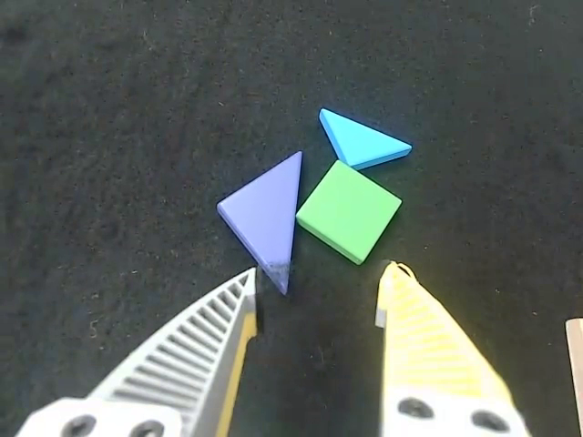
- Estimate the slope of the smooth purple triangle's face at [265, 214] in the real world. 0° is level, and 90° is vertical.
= 2 deg.
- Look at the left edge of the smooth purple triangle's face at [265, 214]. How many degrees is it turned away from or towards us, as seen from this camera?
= Towards by 3 deg.
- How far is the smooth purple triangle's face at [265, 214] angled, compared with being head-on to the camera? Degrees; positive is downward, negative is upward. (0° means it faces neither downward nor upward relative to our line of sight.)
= -20
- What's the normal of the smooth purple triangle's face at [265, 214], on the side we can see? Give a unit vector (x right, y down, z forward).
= x=0.11, y=-0.34, z=-0.94
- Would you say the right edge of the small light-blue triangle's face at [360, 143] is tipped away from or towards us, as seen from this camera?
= Away.
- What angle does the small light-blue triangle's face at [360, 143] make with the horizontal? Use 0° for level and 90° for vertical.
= 1 deg.
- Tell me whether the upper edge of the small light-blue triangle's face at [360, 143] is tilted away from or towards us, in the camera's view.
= Away.
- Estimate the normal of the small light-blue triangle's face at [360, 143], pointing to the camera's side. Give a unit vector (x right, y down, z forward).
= x=0.09, y=-0.36, z=-0.93
